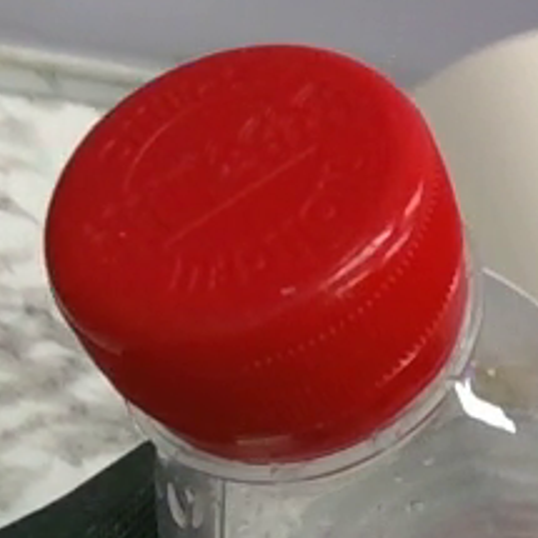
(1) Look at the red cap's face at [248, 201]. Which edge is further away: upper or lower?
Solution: upper
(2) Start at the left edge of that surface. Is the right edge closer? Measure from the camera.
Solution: yes
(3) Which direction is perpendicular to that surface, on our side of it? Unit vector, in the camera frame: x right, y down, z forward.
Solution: (-0.26, -0.54, -0.80)
